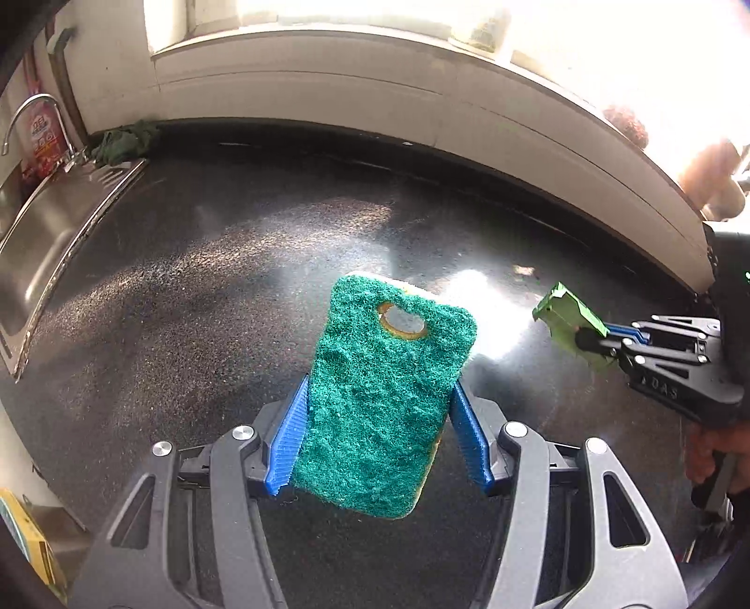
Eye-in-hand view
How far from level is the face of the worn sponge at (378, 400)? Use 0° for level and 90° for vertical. 21 degrees
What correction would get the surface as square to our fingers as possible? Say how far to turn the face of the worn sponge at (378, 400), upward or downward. turn it downward by 26 degrees
